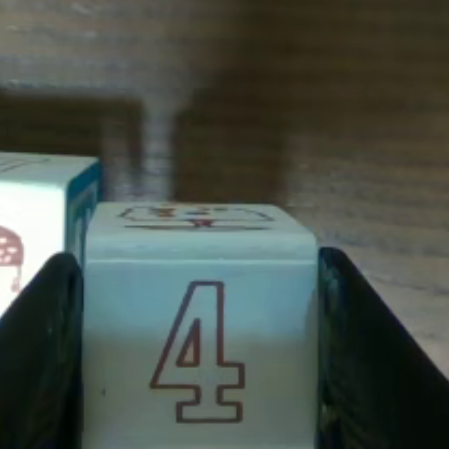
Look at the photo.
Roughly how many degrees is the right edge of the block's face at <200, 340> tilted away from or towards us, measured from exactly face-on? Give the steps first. Normal (right, down, forward): x=0.09, y=0.16, z=-0.98
Result: 3 degrees away
